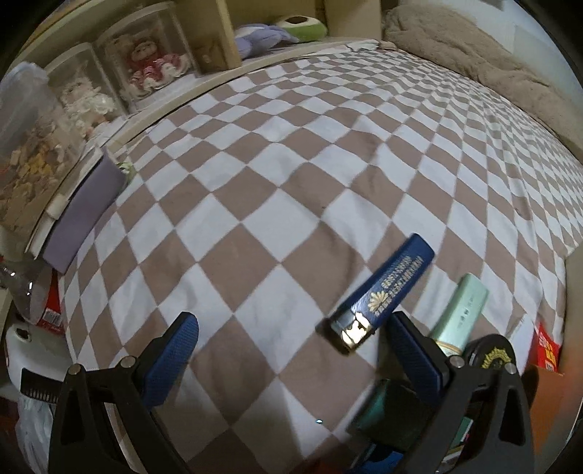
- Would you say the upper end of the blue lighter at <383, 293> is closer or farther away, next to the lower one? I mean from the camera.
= farther away
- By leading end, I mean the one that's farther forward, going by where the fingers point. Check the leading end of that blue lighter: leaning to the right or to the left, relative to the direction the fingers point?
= right
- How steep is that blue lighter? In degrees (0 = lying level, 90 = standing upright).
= 1 deg
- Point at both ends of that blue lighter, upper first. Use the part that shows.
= <425, 241> and <336, 341>
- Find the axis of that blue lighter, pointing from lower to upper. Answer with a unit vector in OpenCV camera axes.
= x=0.76, y=-0.56, z=0.34
